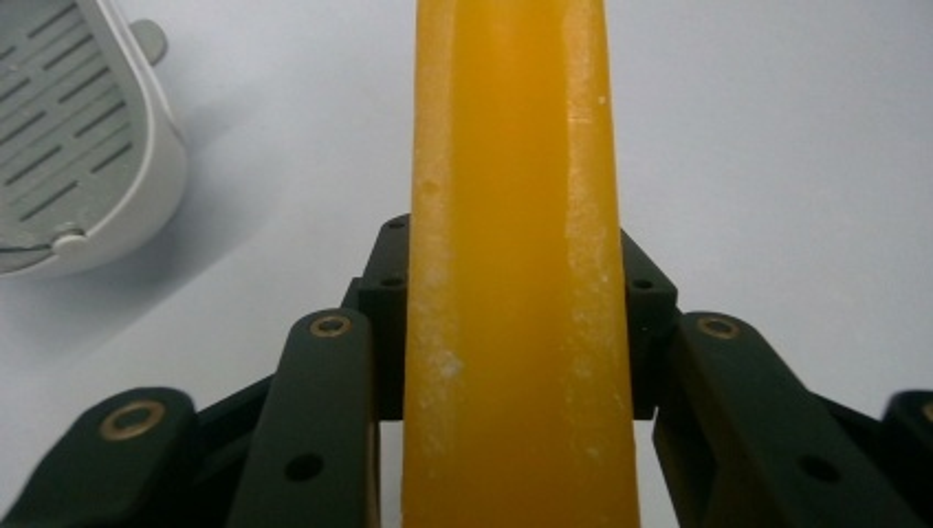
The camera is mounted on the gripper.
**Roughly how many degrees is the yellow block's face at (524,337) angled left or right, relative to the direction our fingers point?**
left by 1 degree

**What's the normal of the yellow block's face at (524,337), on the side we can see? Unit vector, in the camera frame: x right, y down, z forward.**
(-0.01, -0.22, -0.97)

